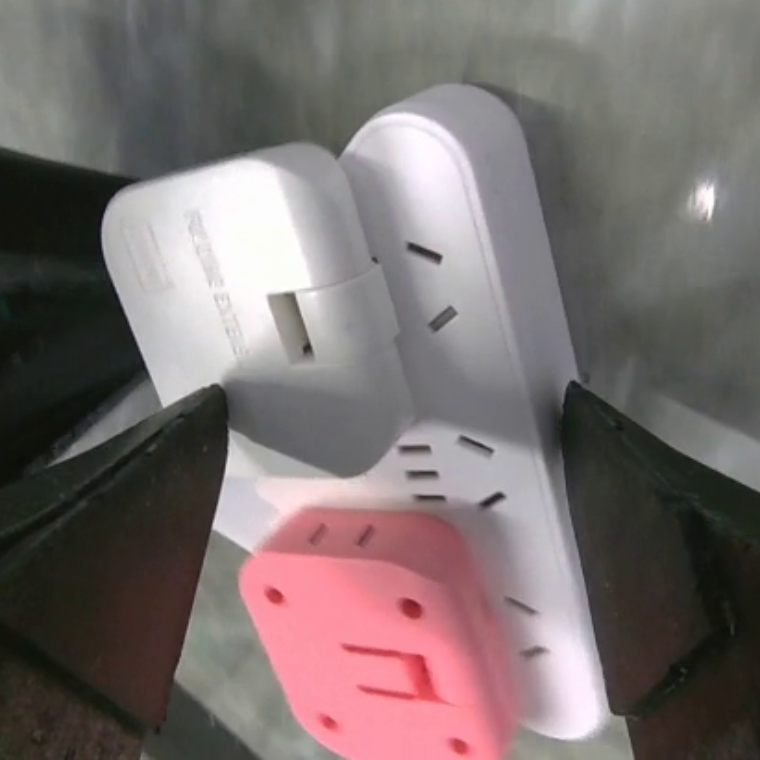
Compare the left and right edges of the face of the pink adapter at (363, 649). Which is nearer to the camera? The right edge
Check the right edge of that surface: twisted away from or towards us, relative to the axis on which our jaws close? Towards us
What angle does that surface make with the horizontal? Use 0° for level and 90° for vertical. 14 degrees
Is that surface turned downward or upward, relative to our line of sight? Downward
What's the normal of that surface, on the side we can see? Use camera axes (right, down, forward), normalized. x=-0.39, y=0.48, z=-0.78
